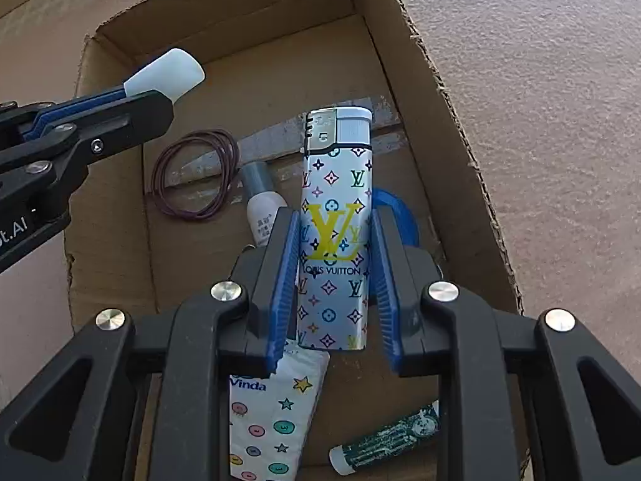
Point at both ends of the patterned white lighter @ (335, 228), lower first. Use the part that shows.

(330, 350) and (340, 105)

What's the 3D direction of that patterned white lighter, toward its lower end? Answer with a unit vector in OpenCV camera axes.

x=-0.05, y=1.00, z=0.00

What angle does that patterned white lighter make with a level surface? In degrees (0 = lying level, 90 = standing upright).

7 degrees

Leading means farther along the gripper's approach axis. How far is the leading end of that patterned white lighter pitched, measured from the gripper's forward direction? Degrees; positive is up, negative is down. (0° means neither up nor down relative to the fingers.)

57

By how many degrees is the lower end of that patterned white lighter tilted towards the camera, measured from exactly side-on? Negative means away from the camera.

2

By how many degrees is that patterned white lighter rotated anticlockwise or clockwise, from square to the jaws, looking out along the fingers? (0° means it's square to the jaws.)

3 degrees clockwise

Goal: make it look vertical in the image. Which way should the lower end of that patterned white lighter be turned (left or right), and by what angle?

turn it 2 degrees right

